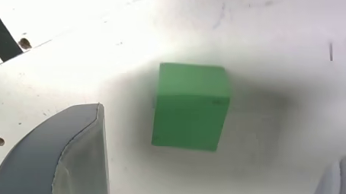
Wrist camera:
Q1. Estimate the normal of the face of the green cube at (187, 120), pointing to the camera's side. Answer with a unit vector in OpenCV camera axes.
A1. x=0.01, y=0.47, z=-0.88

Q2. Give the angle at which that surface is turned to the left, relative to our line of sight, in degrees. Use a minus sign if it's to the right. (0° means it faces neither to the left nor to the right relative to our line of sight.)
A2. -3

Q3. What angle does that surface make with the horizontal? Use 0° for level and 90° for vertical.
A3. 3°.

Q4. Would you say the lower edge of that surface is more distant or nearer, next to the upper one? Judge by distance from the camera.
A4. More distant.

